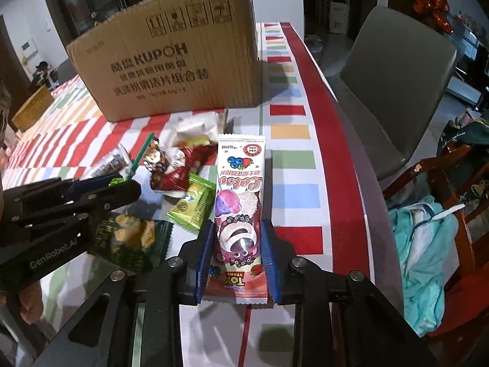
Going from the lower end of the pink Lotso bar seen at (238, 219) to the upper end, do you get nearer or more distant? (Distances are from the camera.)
more distant

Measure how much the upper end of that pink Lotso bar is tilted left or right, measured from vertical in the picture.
right by 2°

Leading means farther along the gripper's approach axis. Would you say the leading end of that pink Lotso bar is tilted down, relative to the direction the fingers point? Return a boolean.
false

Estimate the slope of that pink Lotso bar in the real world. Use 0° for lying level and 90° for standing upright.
4°

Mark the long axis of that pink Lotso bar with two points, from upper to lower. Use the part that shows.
(241, 134) and (234, 303)

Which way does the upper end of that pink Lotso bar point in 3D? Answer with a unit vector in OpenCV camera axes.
x=0.02, y=-0.89, z=0.45

